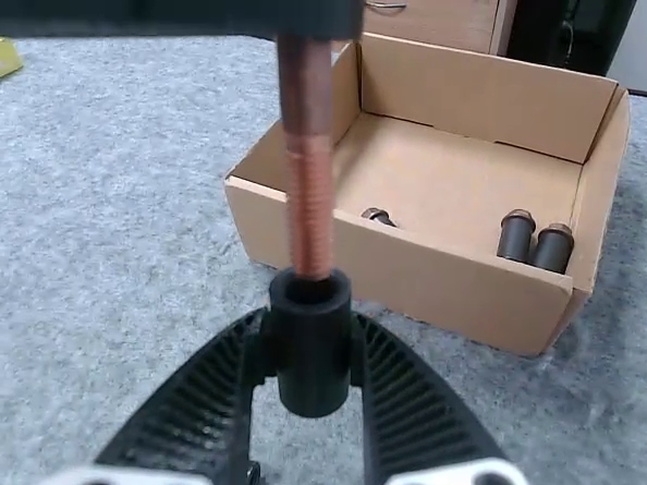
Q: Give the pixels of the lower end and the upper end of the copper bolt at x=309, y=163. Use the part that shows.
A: x=313, y=279 and x=306, y=36
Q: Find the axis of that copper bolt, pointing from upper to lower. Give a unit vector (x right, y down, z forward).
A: x=0.01, y=0.82, z=0.57
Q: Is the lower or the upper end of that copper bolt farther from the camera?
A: Lower.
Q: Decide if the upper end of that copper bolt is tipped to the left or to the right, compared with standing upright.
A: Right.
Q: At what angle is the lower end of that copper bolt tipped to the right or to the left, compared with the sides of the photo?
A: 2° right.
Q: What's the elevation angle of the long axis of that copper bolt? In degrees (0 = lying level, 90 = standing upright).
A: 75°.
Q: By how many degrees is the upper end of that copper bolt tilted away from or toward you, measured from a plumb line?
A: 12° away.
